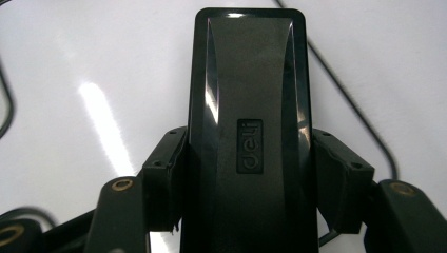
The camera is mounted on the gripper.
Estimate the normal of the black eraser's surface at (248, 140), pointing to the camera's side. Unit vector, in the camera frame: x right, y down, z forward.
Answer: [-0.04, -0.25, -0.97]
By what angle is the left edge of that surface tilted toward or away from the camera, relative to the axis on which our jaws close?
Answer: 3° away.
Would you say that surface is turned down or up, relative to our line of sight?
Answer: Up.
